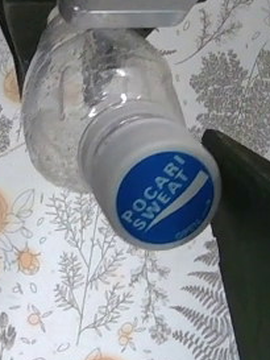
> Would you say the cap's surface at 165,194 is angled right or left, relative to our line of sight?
Right
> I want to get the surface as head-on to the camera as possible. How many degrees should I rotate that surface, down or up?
Turn it up by 25 degrees
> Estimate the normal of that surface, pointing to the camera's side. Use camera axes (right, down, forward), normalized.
(0.19, 0.39, -0.90)
